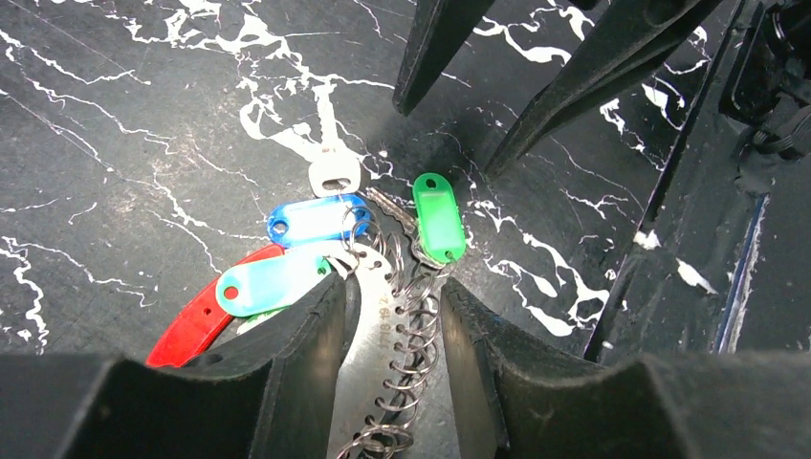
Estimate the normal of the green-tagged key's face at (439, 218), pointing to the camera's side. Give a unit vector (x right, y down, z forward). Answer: x=0.21, y=-0.37, z=-0.91
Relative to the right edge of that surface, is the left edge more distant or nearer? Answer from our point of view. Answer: Nearer
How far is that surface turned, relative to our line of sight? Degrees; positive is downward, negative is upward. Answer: -24
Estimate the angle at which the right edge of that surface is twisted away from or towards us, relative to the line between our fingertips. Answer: Away from us by 11 degrees
